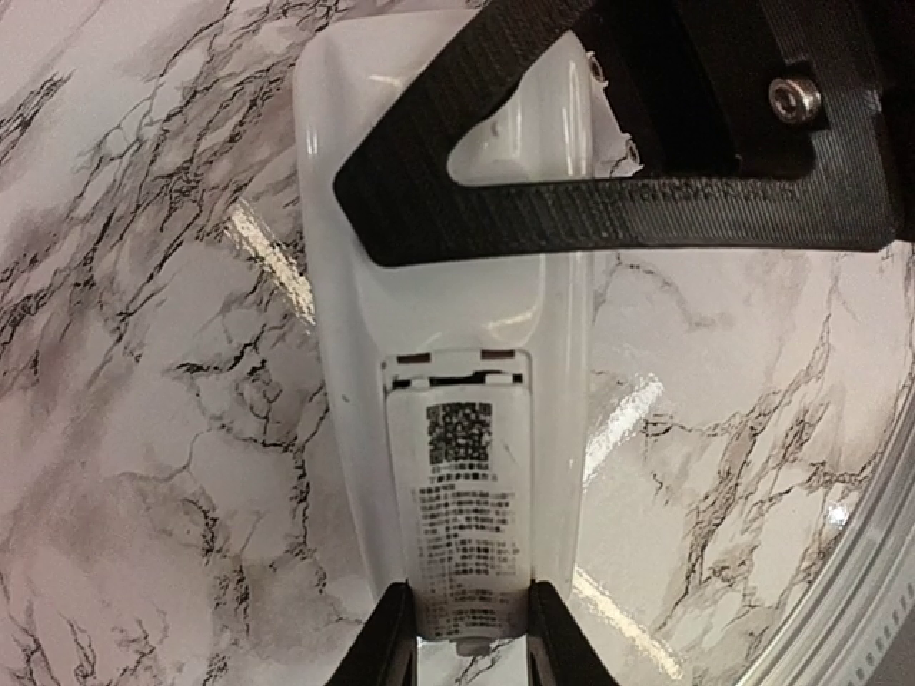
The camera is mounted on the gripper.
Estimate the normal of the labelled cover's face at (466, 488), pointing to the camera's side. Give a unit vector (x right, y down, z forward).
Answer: (-0.03, 0.19, -0.98)
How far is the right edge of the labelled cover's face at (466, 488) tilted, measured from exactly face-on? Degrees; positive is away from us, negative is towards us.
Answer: -1
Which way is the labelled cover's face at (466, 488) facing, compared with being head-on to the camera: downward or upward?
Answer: down
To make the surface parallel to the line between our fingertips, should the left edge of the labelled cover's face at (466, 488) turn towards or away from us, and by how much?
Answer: 0 deg
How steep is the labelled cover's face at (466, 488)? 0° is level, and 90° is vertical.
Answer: 20 deg
